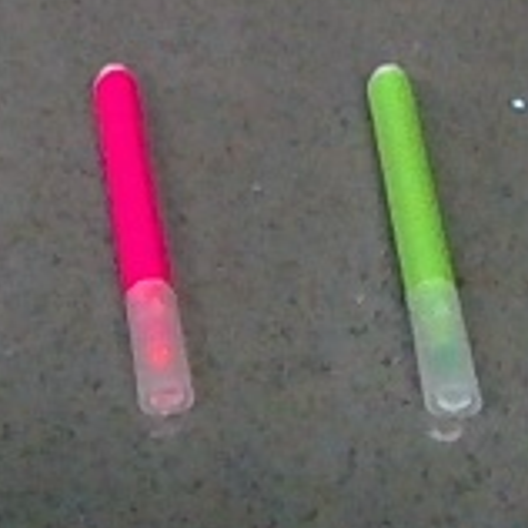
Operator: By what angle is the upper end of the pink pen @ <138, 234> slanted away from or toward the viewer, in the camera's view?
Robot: 41 deg away
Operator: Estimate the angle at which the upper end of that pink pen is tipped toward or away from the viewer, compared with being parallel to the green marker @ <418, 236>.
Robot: 0 deg
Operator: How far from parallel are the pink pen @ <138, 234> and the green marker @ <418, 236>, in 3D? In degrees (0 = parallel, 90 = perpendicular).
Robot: 9 deg
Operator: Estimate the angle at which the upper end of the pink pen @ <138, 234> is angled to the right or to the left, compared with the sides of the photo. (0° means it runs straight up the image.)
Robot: 10 deg left
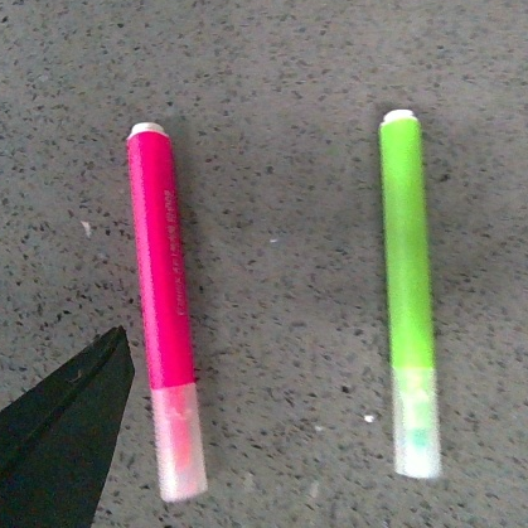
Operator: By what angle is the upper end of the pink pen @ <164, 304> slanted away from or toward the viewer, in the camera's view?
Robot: 7 deg away
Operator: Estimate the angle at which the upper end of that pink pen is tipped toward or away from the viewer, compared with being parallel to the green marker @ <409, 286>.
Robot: 3 deg away
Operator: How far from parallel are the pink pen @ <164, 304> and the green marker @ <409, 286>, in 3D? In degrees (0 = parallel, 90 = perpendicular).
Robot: 9 deg
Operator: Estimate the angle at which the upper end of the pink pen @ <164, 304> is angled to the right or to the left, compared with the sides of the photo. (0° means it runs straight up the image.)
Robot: 6 deg left
